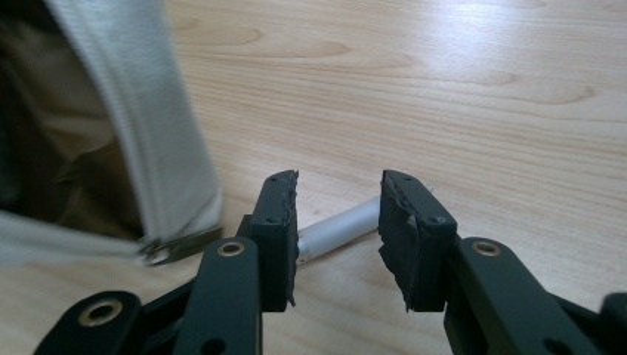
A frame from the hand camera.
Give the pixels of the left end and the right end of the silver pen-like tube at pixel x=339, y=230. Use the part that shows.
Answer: x=292, y=252 and x=386, y=208
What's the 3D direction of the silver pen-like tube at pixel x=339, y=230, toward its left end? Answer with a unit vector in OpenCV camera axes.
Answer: [-0.90, 0.41, -0.12]
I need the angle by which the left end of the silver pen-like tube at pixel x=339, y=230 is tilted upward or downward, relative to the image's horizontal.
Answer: down by 26°
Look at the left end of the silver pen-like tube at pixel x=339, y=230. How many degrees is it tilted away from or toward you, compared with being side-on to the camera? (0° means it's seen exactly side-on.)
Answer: toward by 8°
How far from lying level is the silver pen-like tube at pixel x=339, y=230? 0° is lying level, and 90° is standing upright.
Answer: 0°
